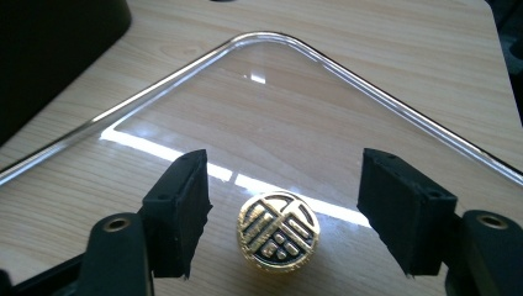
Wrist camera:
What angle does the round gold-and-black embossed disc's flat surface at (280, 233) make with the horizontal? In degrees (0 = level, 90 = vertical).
6 deg
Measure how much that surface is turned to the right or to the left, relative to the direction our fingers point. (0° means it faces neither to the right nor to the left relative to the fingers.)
2 deg to the left
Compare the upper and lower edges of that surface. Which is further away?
the upper edge
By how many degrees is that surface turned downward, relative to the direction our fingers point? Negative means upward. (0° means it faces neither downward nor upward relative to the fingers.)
-45
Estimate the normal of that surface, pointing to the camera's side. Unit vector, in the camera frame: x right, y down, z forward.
(-0.01, -0.46, -0.89)
